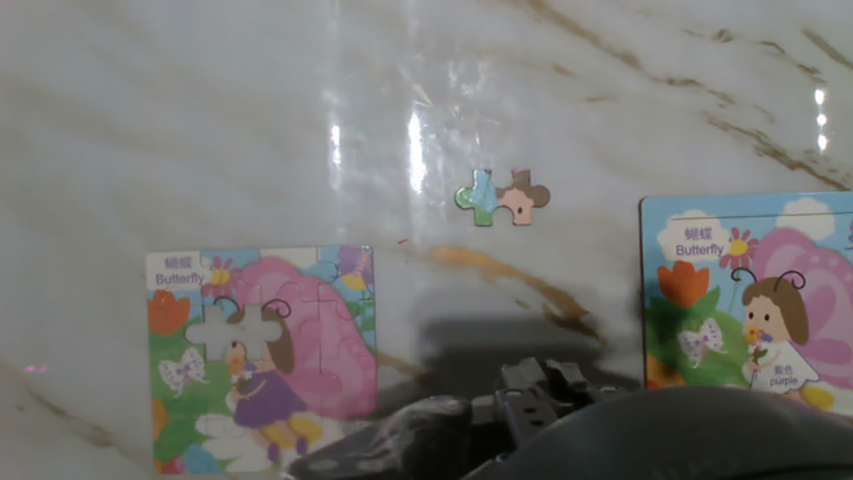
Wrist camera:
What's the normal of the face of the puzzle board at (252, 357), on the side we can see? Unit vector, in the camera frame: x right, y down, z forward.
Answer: (0.00, 0.01, -1.00)
